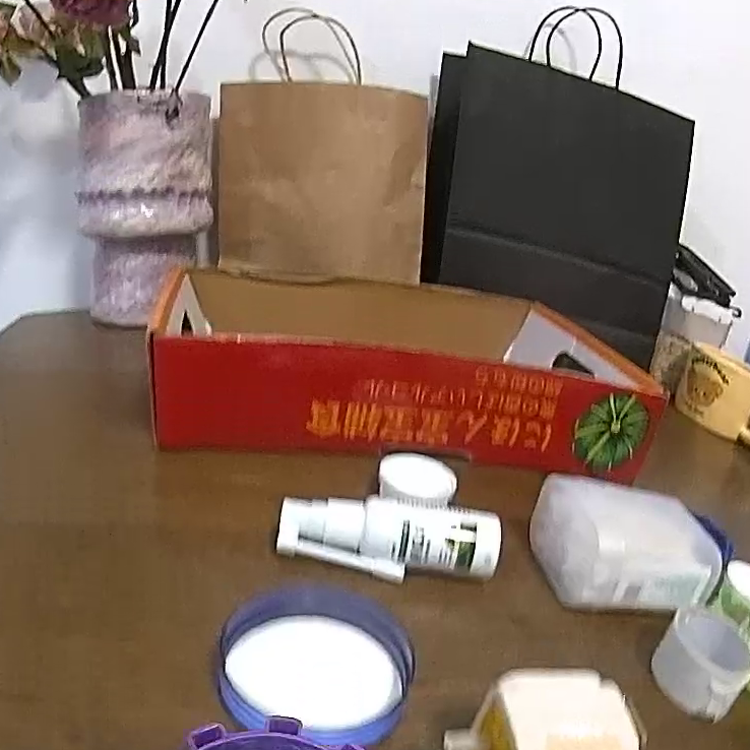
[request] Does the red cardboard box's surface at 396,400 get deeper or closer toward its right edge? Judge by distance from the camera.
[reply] deeper
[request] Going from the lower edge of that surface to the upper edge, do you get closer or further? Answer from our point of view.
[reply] closer
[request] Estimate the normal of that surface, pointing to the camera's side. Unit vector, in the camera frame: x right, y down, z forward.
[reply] [0.19, 0.39, -0.90]
